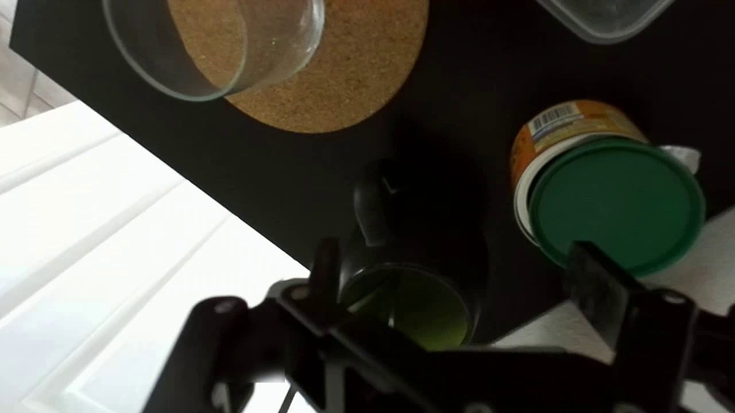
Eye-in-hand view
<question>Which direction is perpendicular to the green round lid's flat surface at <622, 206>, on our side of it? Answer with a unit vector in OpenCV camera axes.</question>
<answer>x=-0.27, y=0.46, z=-0.84</answer>
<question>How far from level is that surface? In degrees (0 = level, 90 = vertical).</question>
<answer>5 degrees</answer>
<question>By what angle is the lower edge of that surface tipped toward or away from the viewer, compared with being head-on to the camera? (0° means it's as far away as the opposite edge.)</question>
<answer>Away by 28 degrees</answer>
